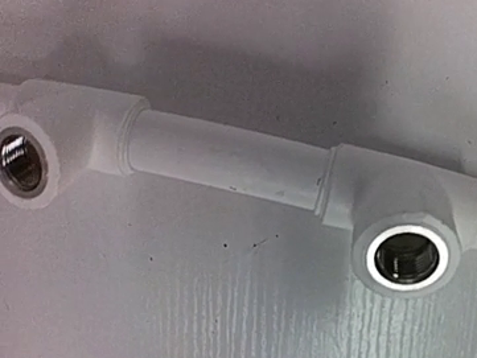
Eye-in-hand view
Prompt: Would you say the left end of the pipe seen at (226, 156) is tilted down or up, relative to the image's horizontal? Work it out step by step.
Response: Ends: left (130, 135); right (322, 179)
Result: up

